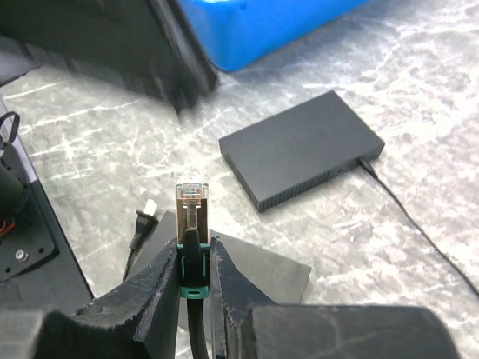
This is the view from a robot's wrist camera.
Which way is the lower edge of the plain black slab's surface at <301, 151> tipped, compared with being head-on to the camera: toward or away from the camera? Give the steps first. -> Normal (right, down, forward): x=-0.04, y=-0.55, z=-0.83
Result: toward
